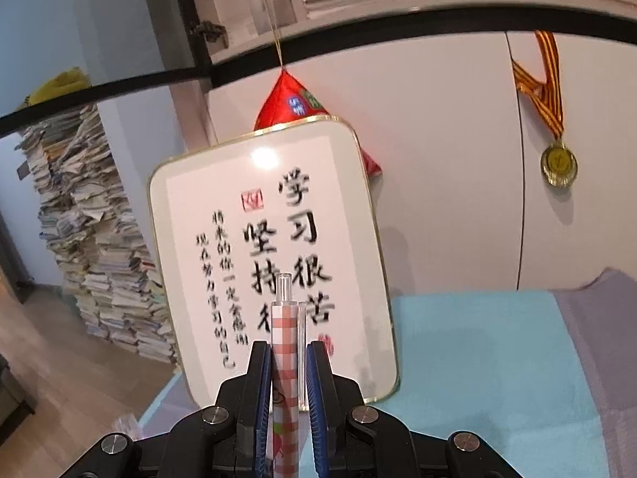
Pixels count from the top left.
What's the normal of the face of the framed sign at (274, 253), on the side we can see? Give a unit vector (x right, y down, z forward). x=-0.09, y=-0.01, z=-1.00
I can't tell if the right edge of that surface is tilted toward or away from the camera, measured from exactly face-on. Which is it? toward
